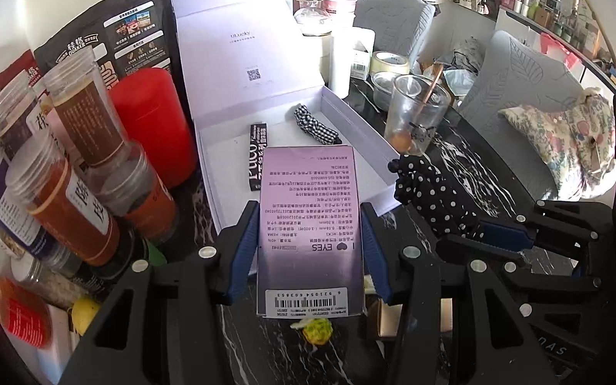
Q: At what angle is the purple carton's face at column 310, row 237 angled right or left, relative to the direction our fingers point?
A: 0 deg
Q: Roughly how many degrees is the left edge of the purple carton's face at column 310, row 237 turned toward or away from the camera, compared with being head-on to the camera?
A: 2 deg toward the camera
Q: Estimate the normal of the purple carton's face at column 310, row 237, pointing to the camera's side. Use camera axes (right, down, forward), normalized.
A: (0.02, -0.28, -0.96)
